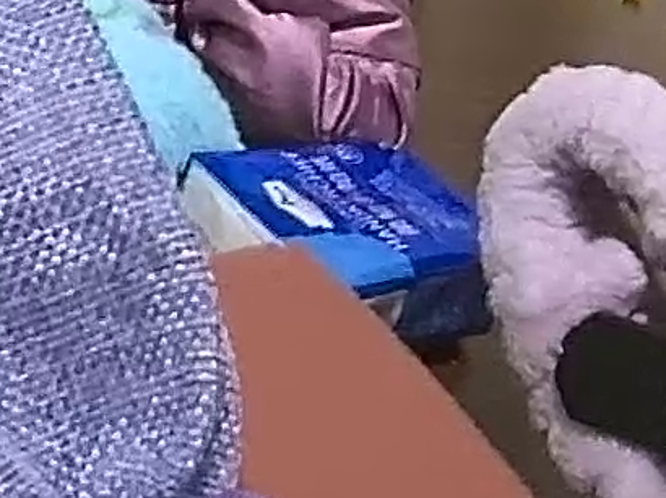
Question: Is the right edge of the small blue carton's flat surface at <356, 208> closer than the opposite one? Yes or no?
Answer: No.

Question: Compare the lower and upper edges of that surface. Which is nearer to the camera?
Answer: The lower edge.

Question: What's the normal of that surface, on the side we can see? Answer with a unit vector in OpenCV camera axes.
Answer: x=0.34, y=-0.83, z=-0.45

